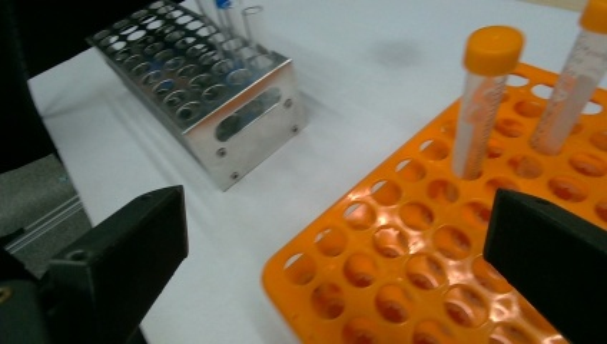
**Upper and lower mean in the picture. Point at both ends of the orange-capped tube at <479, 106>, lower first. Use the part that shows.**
<463, 177> and <497, 26>

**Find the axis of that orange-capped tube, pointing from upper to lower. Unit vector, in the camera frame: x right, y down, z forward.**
x=0.26, y=0.59, z=0.76

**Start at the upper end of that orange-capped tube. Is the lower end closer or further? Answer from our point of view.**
further

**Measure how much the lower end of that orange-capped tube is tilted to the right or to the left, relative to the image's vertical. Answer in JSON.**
{"direction": "left", "degrees": 13}

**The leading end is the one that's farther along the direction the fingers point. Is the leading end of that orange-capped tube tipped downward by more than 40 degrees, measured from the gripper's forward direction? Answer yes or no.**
yes

